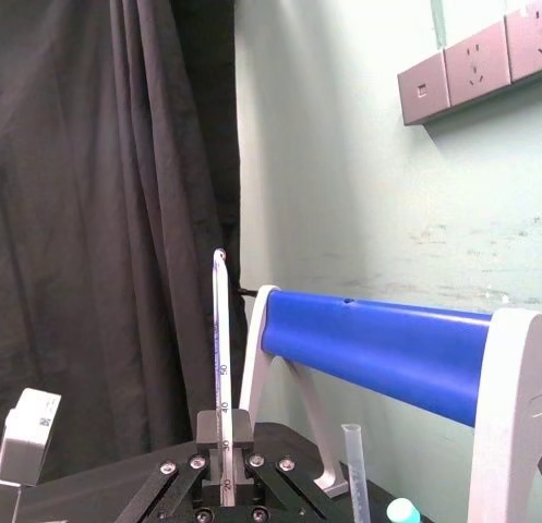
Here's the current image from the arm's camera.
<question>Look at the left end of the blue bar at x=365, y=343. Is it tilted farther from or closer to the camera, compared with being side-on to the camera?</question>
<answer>Farther</answer>
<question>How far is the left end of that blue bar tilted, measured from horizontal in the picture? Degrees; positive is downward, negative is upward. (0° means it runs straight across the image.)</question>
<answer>-17</answer>
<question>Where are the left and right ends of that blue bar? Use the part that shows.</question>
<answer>x=265, y=312 and x=485, y=379</answer>
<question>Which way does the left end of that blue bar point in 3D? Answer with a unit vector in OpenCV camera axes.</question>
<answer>[-0.50, -0.04, 0.86]</answer>
